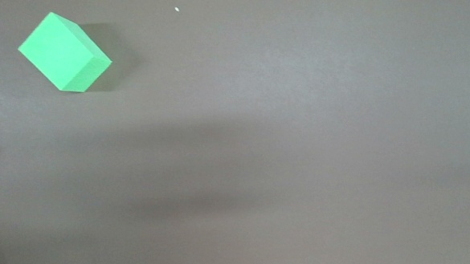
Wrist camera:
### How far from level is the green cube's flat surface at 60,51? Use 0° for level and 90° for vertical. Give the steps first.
Normal (right, down, forward): [-0.01, 0.09, -1.00]
Up: [-0.02, 0.09, -1.00]
Result: 0 deg.

